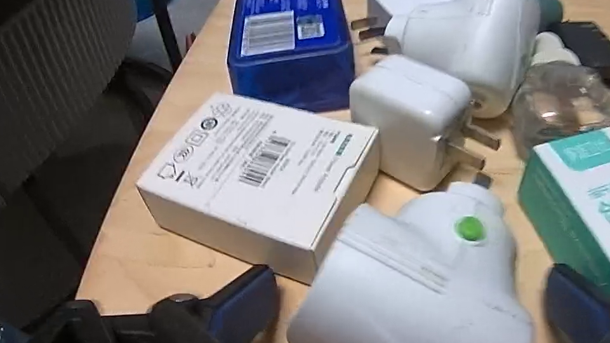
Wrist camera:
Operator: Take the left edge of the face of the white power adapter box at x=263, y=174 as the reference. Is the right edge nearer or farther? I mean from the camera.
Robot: nearer
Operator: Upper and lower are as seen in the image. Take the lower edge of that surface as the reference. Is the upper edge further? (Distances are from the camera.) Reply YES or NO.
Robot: YES
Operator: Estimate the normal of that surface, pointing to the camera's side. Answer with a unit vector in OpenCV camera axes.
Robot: [-0.13, -0.67, -0.73]
